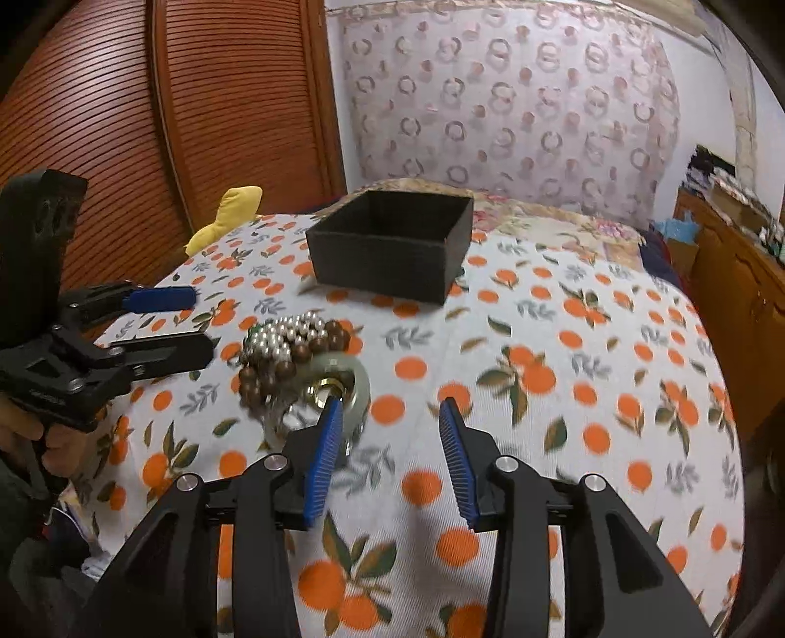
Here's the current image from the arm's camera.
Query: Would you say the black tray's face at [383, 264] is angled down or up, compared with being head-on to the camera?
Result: down
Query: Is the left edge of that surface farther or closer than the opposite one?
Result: farther
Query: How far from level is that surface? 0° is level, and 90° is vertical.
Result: 88°
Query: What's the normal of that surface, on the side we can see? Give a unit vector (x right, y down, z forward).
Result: x=-0.39, y=0.64, z=-0.67
